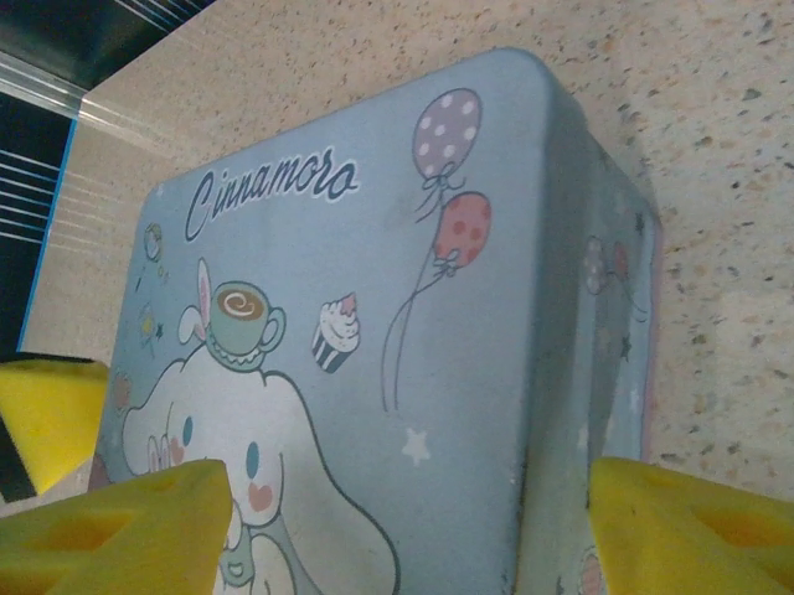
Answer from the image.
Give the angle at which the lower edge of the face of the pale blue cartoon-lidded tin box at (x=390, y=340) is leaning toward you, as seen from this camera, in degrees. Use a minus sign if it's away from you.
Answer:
10
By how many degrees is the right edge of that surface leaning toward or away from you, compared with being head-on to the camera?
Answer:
41 degrees toward
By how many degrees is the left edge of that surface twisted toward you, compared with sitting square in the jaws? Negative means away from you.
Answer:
-39
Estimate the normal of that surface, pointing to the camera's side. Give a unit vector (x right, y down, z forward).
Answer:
[-0.64, -0.19, -0.74]
